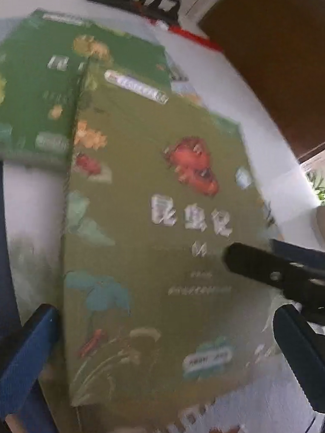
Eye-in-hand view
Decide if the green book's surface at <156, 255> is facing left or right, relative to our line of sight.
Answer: right
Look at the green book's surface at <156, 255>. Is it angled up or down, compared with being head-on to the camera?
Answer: up
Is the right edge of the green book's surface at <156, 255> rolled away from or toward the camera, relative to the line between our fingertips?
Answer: away
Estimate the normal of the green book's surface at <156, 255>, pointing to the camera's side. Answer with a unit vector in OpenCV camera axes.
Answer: (0.53, -0.36, -0.77)
